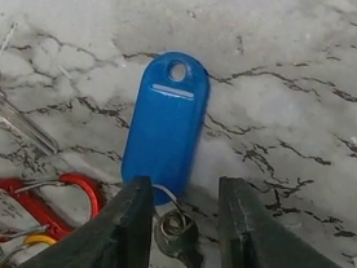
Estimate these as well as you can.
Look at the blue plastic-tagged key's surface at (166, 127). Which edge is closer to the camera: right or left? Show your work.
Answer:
Normal (right, down, forward): x=-0.33, y=0.01, z=-0.95
Result: The right edge.
